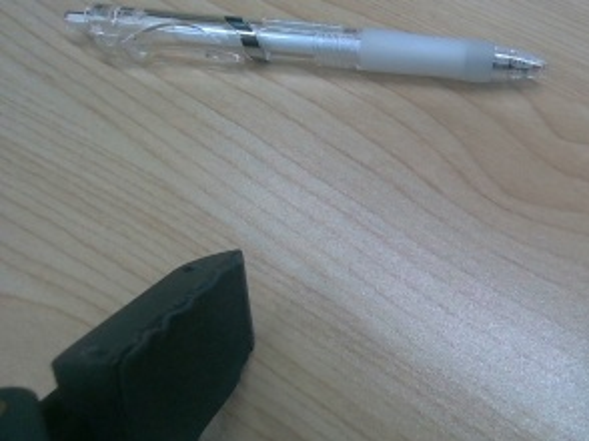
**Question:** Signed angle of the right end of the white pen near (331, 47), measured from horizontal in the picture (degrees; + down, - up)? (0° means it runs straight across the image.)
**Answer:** 5

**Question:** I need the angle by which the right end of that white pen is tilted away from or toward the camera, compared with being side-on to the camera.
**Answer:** Toward by 22°.

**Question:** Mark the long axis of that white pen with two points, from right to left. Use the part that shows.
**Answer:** (544, 65) and (67, 26)

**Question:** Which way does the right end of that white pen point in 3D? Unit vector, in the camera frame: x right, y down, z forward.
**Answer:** x=0.93, y=0.11, z=-0.36

